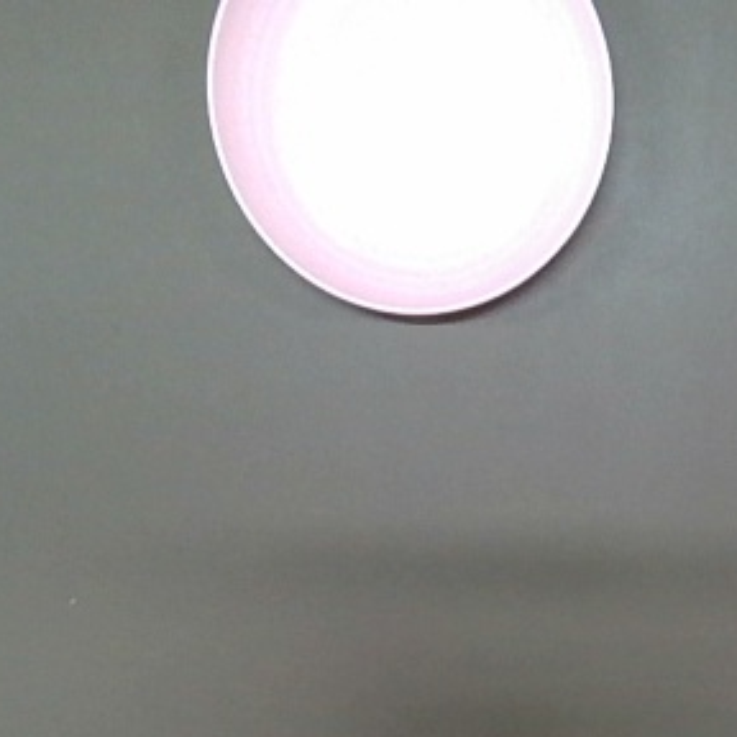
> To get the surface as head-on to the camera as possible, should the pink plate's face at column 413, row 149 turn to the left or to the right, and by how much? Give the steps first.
Normal (right, down, forward): [-0.18, 0.04, -0.98]
Result: Turn it right by 8 deg.
